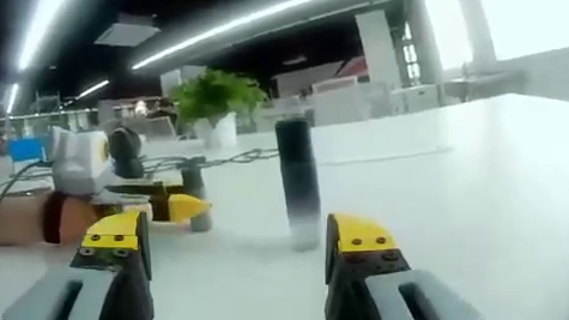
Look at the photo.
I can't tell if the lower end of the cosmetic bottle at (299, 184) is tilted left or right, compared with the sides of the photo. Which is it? right
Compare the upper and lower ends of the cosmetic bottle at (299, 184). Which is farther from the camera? lower
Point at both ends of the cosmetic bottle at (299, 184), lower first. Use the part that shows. (308, 249) and (289, 119)
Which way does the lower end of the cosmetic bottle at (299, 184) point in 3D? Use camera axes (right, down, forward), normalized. [0.16, 0.97, 0.19]
